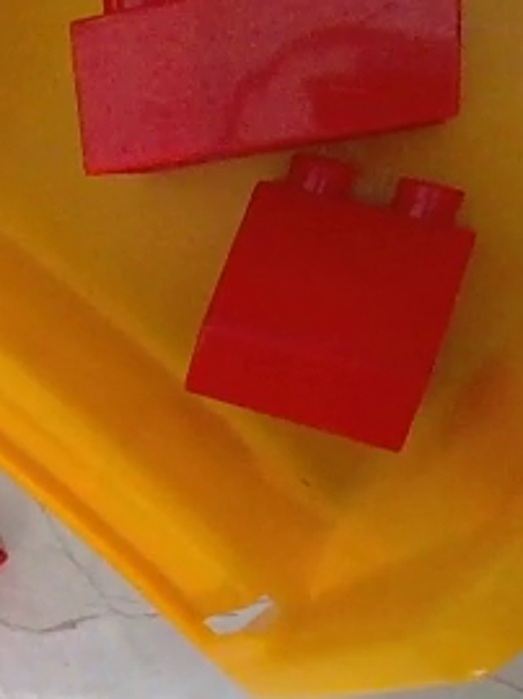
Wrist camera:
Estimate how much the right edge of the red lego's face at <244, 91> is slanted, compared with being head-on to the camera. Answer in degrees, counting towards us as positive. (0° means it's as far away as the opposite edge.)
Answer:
7
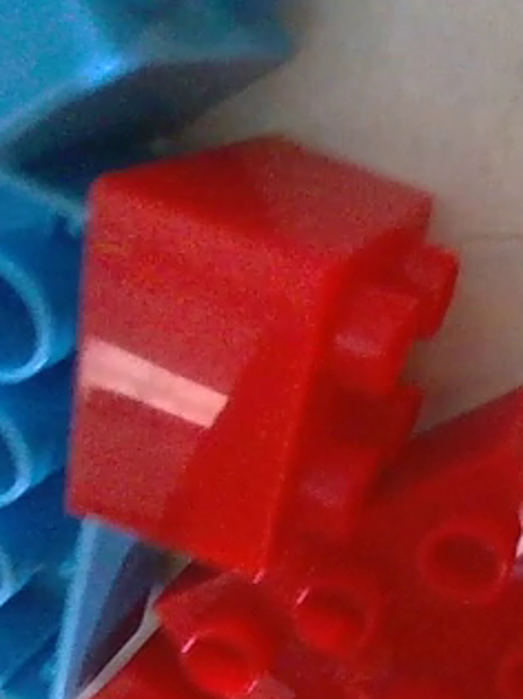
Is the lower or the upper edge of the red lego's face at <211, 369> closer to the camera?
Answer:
the upper edge
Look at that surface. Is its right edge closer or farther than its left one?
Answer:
closer
